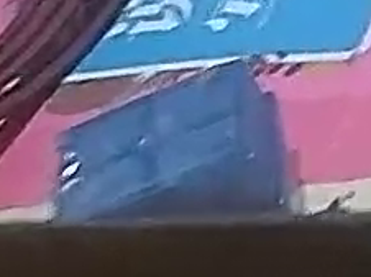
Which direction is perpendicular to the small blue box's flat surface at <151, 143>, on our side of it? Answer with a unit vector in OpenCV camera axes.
(-0.43, -0.65, -0.62)
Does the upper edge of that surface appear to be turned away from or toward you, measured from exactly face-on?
Away
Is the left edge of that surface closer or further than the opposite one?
Further
